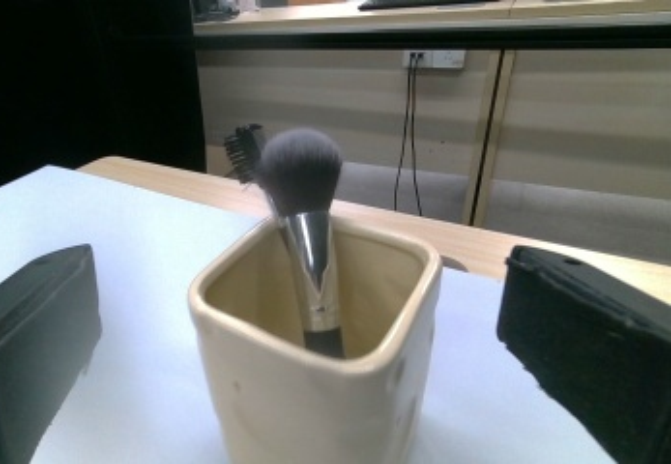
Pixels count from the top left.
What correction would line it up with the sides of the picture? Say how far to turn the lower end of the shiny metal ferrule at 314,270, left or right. Turn it left by 10 degrees.
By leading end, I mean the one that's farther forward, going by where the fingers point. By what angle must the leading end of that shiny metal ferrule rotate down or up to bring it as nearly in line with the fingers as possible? Turn it down by 68 degrees.
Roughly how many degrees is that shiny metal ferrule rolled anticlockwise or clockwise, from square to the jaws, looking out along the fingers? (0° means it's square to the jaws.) Anticlockwise by 11 degrees.
